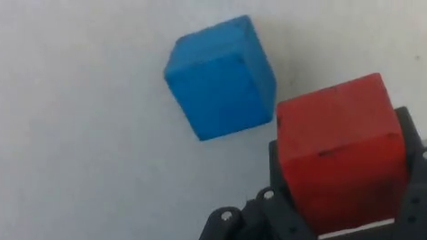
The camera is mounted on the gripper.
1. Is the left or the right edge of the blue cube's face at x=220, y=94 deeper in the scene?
Left
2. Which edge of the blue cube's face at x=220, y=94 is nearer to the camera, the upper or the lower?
Upper
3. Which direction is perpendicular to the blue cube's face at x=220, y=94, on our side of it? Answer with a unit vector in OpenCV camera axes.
x=-0.16, y=0.54, z=-0.83
